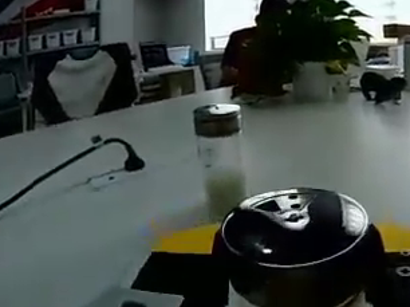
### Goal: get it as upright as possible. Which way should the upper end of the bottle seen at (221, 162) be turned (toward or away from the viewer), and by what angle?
Turn it 2 deg away from the viewer.

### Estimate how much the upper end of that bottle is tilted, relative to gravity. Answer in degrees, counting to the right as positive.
3

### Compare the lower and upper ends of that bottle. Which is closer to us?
The upper end.

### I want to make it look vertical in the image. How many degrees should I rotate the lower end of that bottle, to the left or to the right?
Turn it 5 deg to the left.

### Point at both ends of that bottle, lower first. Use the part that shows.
(227, 220) and (217, 104)

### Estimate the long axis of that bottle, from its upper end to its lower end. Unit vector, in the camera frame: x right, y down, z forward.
(0.08, 0.92, 0.38)

